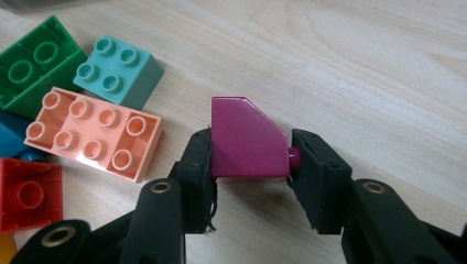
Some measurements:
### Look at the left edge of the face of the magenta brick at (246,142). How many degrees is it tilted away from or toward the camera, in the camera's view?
0°.

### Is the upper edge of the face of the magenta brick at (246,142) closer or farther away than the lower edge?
Farther away.

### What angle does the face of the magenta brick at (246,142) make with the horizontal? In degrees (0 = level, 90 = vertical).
4°.

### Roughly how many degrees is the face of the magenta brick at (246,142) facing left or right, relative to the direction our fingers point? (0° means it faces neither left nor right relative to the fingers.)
Left by 4°.

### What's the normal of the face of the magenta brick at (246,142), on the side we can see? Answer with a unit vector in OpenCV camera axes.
x=-0.05, y=-0.27, z=-0.96

